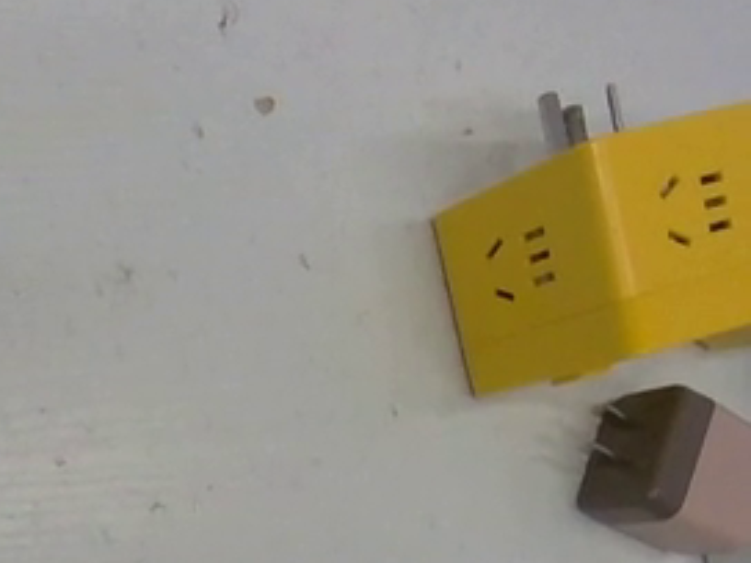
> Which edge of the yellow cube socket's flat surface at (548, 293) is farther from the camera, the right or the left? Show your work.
Normal (right, down, forward): x=-0.74, y=0.17, z=-0.65
Result: left
